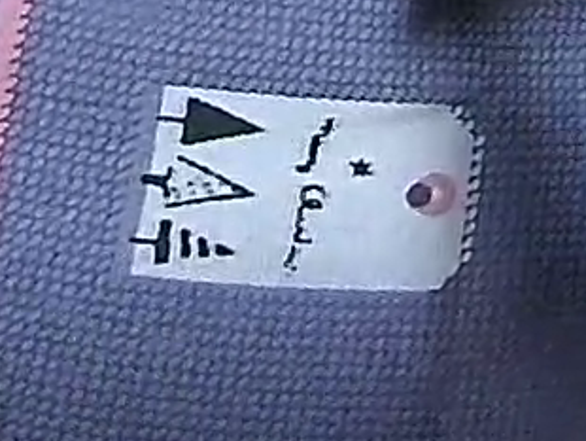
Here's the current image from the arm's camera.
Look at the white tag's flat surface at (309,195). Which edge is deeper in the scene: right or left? the right edge
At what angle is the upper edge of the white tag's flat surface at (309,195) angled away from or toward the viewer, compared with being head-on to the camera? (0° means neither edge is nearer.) away from the viewer by 1 deg
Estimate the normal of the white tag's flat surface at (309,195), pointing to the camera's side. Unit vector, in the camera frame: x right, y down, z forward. [0.18, 0.00, -0.98]
